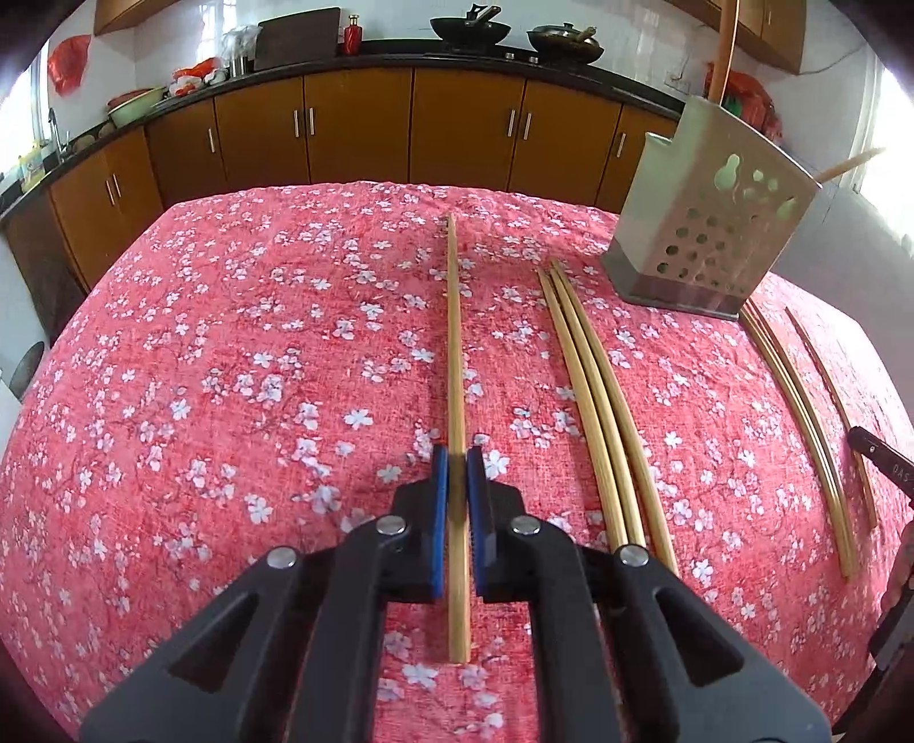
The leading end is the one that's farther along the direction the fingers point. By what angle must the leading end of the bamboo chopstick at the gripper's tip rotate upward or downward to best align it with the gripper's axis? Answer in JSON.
{"turn": "down", "degrees": 35}
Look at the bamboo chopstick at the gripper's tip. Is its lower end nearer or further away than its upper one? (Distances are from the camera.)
nearer
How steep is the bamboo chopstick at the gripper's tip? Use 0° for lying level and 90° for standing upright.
1 degree
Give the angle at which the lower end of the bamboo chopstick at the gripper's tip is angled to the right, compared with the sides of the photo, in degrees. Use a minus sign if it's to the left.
1
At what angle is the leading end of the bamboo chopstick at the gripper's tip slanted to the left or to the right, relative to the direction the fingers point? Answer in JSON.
{"direction": "left", "degrees": 1}
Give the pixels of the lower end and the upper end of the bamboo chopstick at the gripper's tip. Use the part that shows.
<460, 662> and <451, 214>
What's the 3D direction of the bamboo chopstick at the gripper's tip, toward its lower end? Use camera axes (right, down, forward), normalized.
(0.02, 0.77, -0.64)
